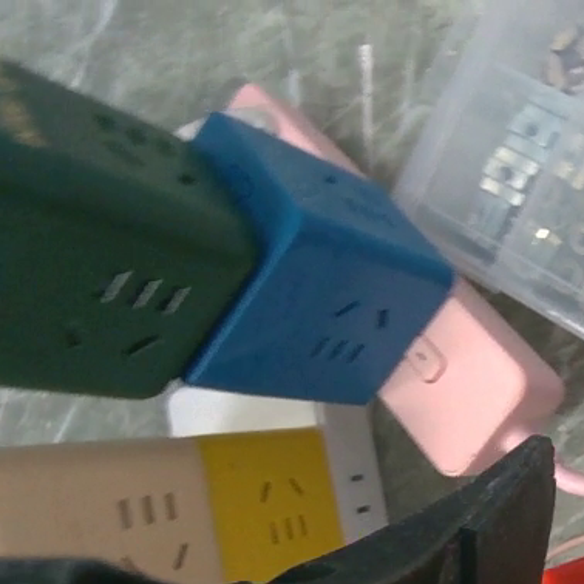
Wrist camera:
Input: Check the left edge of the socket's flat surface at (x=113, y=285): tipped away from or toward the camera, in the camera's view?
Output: Toward.
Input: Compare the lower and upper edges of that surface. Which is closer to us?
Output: Upper.
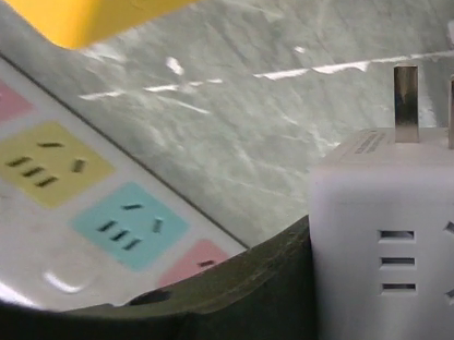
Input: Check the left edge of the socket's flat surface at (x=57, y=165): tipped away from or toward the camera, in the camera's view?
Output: Toward.
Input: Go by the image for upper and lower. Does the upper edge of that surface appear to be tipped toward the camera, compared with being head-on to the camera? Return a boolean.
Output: False
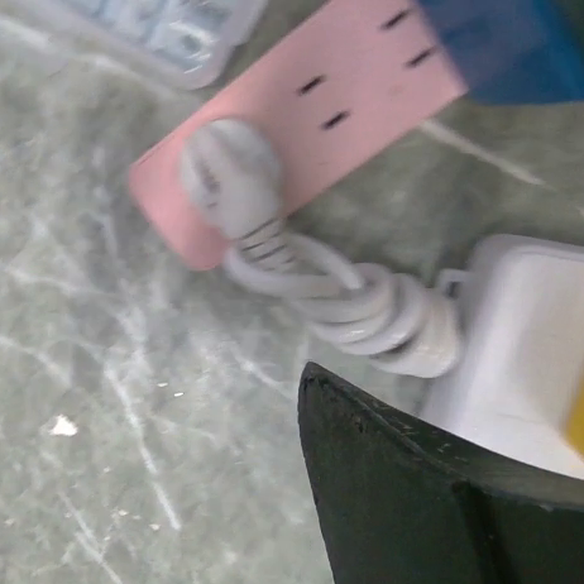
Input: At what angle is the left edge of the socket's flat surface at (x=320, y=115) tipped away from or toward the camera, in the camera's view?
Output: Toward by 4°.
